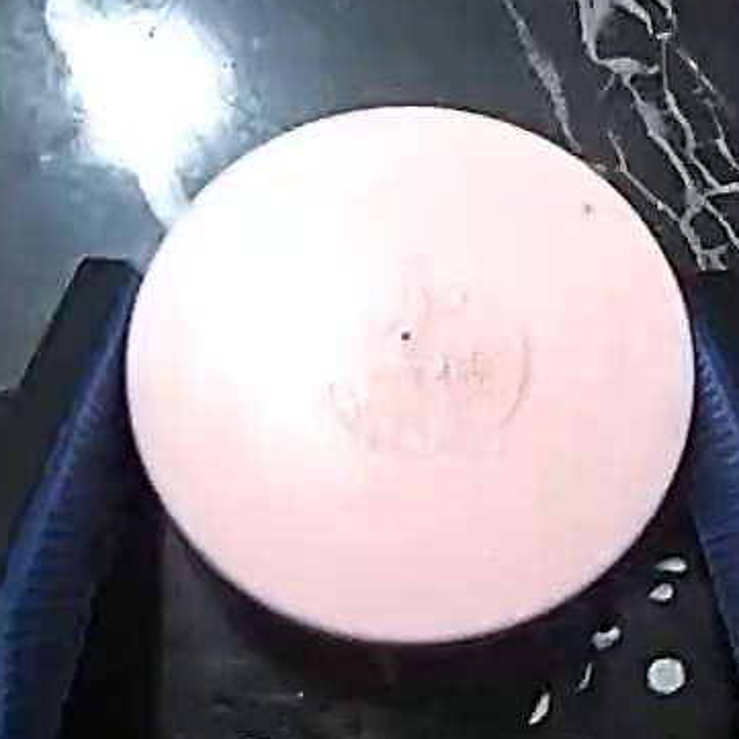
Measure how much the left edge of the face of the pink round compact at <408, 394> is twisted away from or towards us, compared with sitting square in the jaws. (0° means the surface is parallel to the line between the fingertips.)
Towards by 2°
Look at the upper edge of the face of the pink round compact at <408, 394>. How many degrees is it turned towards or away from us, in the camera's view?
Away by 13°
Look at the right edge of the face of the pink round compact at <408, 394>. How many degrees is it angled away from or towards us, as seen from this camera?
Away by 3°
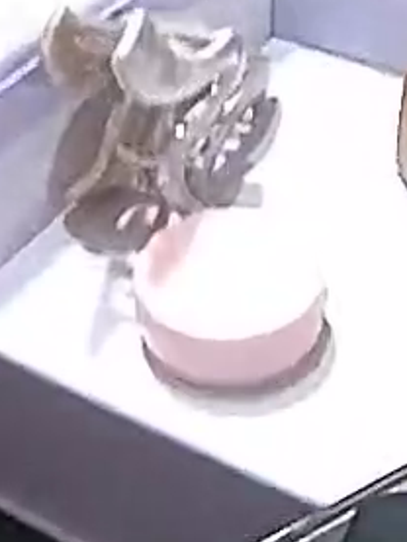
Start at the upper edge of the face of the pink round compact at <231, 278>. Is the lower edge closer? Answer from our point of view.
Yes
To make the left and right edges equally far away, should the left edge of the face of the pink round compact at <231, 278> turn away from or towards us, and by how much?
Turn it towards us by 1°
